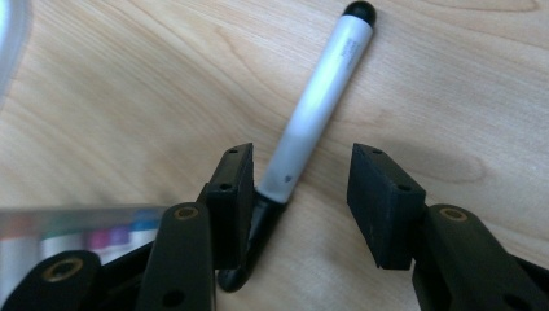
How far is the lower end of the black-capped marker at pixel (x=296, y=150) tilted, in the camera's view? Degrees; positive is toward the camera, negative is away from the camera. -2
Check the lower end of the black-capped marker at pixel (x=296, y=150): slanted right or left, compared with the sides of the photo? Left.
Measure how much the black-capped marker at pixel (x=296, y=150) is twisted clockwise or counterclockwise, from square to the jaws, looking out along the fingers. Clockwise by 25 deg.
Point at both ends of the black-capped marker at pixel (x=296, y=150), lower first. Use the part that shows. (x=230, y=293) and (x=364, y=1)
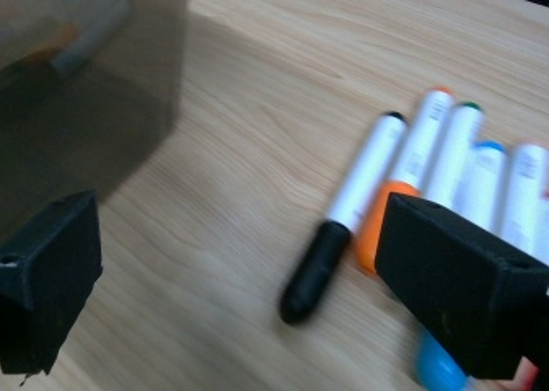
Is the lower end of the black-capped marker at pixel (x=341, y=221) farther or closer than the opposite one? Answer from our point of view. Closer.
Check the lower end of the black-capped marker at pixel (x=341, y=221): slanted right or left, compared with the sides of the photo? Left.
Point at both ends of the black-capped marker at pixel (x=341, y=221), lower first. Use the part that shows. (x=287, y=323) and (x=397, y=113)
